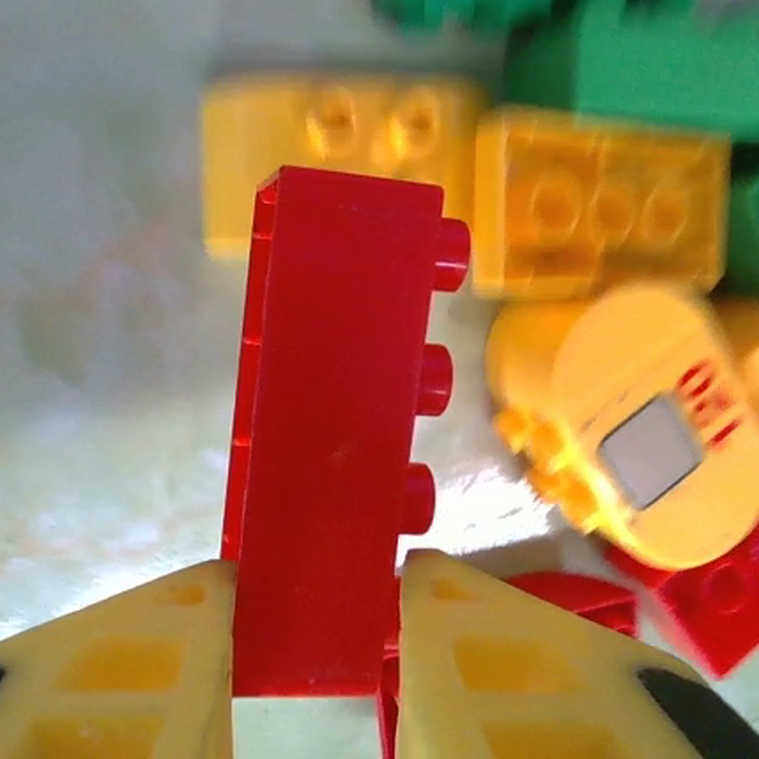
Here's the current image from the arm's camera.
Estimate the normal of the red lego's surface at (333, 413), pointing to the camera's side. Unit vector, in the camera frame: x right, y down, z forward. [0.16, 0.14, -0.98]
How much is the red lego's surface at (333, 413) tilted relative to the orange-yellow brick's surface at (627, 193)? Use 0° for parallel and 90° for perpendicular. 20 deg
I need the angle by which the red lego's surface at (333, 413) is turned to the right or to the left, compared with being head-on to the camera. 6 deg right
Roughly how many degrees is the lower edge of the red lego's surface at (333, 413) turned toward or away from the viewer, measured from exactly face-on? 11 deg away
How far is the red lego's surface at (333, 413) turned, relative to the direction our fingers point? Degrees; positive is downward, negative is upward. -25
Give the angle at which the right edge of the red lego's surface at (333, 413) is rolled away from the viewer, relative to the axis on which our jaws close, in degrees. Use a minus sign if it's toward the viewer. 4
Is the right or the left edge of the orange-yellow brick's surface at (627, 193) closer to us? left
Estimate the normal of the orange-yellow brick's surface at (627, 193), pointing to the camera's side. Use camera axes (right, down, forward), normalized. [0.48, 0.22, -0.85]
